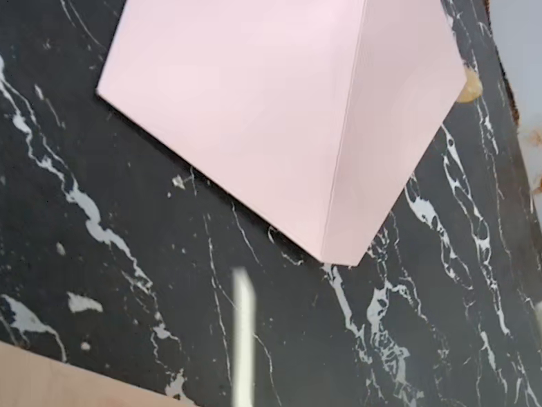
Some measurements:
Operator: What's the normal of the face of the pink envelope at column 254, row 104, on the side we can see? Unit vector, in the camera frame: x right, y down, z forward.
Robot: (0.65, -0.35, -0.68)
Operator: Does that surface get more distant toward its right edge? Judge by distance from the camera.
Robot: Yes.
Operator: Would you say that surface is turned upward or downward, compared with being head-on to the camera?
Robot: Upward.
